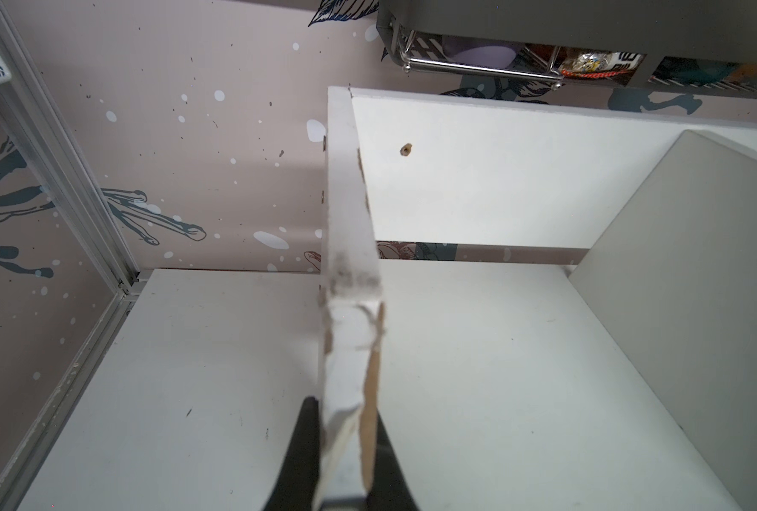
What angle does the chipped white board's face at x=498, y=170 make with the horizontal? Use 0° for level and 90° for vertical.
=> 88°
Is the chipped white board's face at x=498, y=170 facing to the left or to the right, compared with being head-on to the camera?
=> right
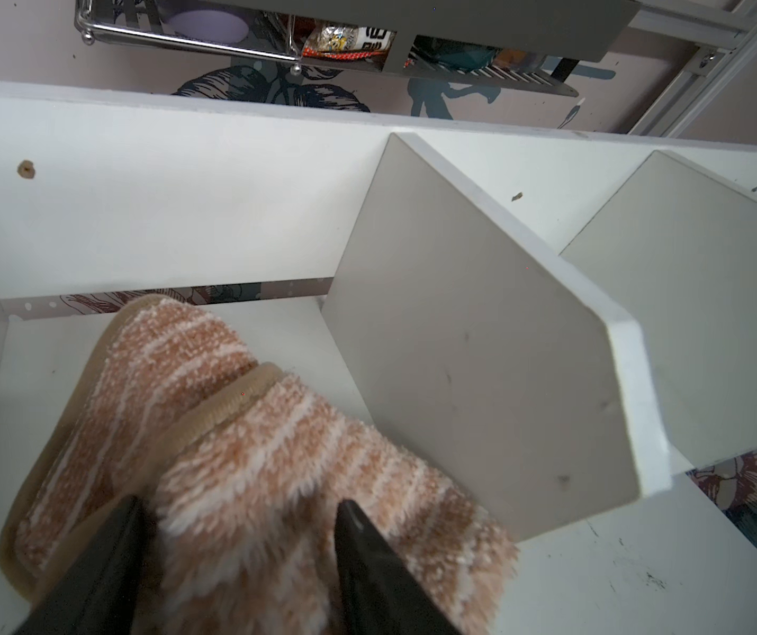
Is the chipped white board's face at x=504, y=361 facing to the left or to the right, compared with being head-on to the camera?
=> left
